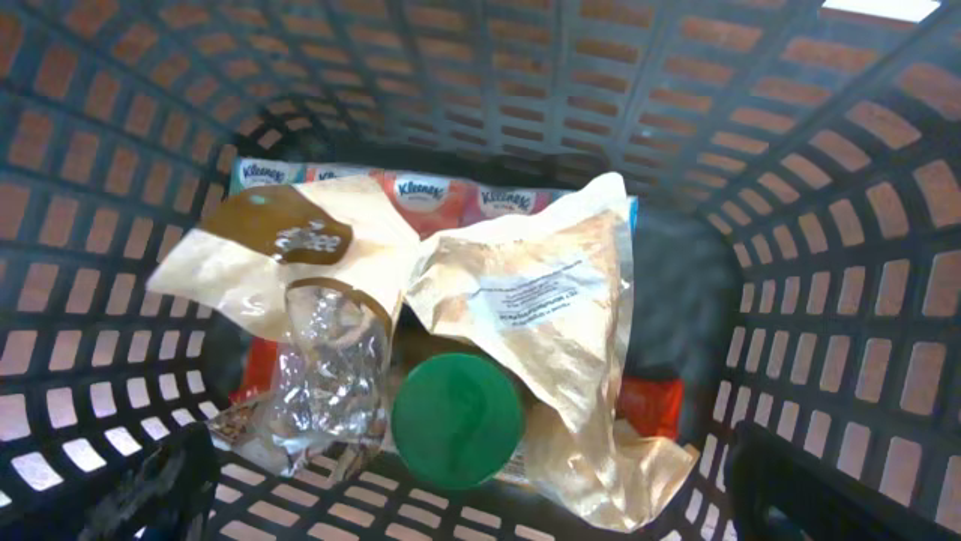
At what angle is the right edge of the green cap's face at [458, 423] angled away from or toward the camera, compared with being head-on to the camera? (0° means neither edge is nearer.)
11° toward

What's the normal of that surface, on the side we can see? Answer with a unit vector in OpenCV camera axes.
[-0.15, -0.13, -0.98]

